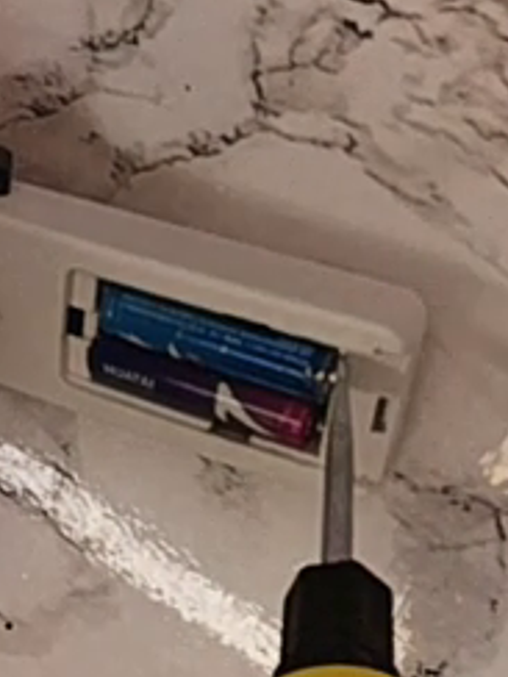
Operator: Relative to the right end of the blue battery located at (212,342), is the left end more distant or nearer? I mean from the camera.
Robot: More distant.
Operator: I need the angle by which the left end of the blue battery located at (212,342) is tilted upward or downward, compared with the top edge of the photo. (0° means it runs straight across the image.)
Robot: Upward by 18°.
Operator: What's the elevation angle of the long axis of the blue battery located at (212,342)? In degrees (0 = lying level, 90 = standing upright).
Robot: 4°.
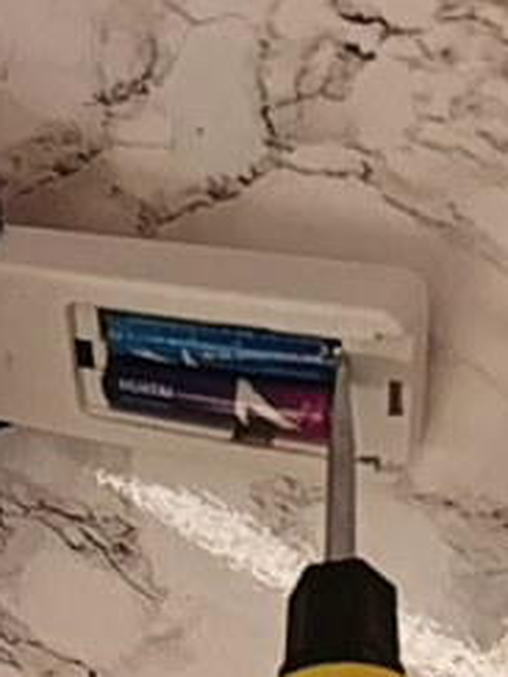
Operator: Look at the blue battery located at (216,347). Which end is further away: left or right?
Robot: The left end.
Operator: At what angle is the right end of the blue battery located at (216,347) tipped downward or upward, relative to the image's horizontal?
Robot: Downward by 8°.
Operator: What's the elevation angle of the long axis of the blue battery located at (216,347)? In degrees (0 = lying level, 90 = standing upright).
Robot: 9°.
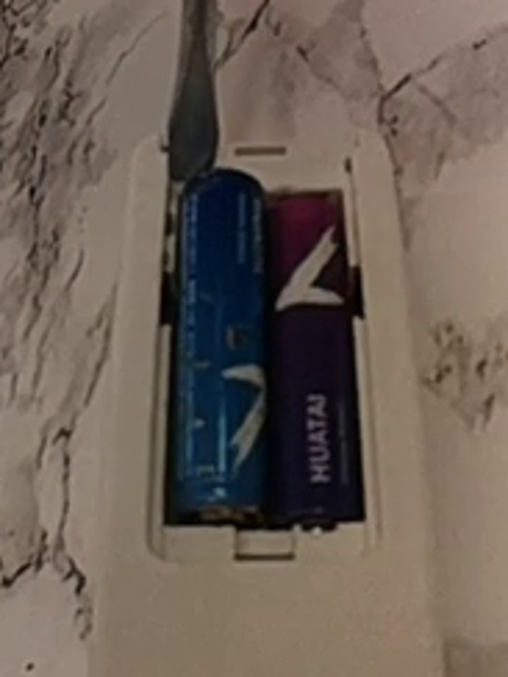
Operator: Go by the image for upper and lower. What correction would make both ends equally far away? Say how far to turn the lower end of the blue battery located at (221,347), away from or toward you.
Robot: Turn it away from me by 30°.
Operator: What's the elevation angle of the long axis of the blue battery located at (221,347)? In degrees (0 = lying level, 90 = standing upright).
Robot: 1°.
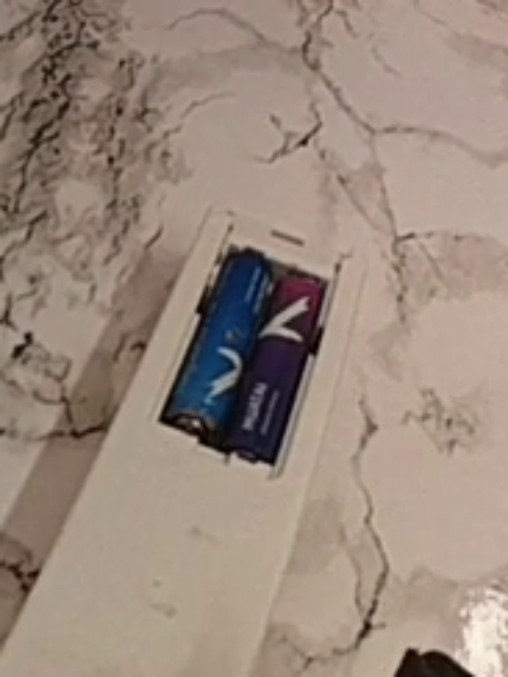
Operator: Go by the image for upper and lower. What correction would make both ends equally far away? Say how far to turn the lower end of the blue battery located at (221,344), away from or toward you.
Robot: Turn it away from me by 41°.
